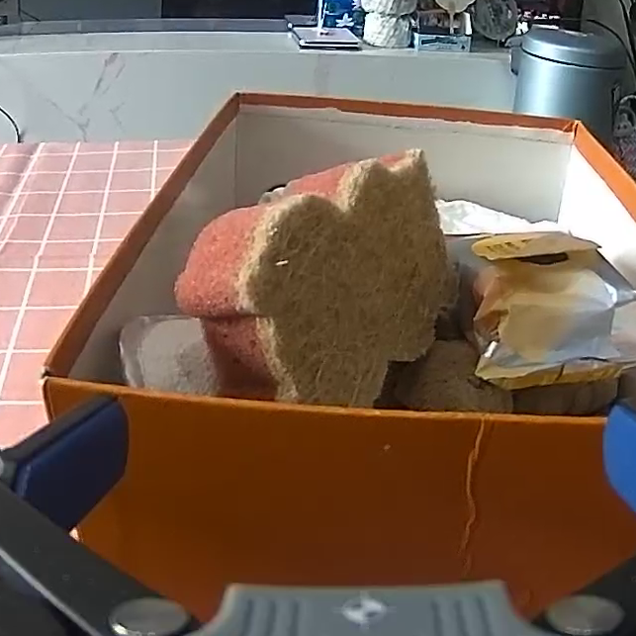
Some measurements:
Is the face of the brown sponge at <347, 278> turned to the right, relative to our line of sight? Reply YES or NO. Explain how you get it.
Normal (right, down, forward): (0.79, -0.03, -0.61)
Result: YES
